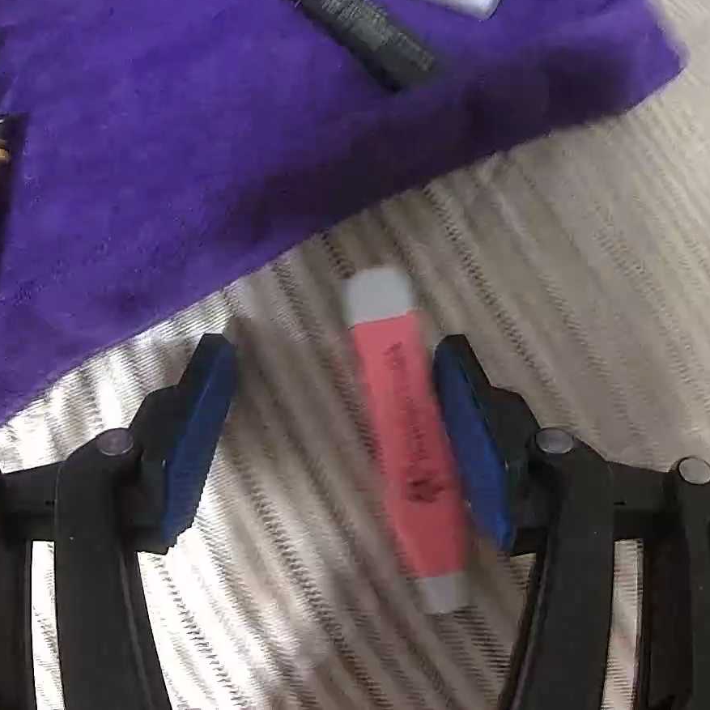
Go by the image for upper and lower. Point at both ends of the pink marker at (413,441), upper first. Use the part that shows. (373,267) and (448,613)
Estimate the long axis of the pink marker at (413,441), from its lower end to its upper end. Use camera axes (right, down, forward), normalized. x=-0.20, y=-0.97, z=0.17
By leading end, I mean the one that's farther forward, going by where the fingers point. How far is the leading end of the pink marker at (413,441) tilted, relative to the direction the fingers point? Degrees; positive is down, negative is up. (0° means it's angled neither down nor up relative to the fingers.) -49
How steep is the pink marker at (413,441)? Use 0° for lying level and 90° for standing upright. 0°
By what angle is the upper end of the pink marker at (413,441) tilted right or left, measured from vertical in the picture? left by 12°
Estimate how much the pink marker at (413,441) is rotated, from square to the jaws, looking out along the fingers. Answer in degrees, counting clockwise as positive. -14
